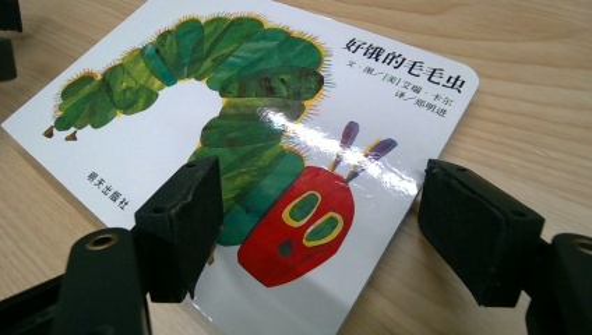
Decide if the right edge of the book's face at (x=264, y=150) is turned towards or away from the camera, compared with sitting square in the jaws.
Towards
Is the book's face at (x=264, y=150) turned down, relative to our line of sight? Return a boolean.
False
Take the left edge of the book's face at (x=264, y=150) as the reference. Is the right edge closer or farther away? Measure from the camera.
Closer
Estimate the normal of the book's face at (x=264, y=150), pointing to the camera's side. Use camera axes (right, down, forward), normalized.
[-0.16, -0.42, -0.89]
